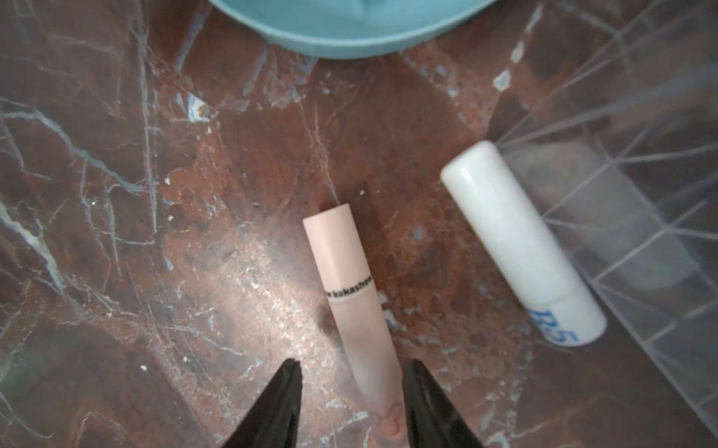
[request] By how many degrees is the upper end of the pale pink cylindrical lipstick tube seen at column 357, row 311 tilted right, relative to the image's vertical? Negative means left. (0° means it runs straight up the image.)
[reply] -19
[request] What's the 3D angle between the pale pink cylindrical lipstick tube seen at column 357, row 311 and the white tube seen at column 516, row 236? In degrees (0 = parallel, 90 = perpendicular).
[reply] 19 degrees
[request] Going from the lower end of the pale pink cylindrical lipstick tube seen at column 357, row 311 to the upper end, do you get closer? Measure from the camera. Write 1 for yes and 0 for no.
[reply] 1
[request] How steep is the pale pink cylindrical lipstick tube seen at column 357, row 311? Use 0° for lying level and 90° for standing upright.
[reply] 3 degrees
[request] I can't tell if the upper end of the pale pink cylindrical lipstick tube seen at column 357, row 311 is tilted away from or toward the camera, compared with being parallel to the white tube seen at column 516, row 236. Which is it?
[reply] toward the camera
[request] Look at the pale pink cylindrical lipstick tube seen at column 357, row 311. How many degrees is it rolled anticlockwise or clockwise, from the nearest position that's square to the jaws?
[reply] anticlockwise by 20 degrees
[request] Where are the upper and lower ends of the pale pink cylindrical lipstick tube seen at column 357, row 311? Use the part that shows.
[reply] column 323, row 211 and column 400, row 438
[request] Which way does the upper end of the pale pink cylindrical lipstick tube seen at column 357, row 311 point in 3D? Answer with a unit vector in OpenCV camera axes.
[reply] [-0.32, -0.93, -0.15]
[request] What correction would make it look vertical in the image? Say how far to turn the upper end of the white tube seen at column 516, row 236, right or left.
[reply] turn it right by 34 degrees
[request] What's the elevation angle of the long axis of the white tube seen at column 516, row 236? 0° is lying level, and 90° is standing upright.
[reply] 1 degree
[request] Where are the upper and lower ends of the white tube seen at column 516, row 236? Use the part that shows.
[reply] column 460, row 154 and column 587, row 343
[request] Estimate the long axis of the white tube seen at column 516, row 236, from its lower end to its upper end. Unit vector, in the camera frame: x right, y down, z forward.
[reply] [-0.59, -0.80, -0.04]
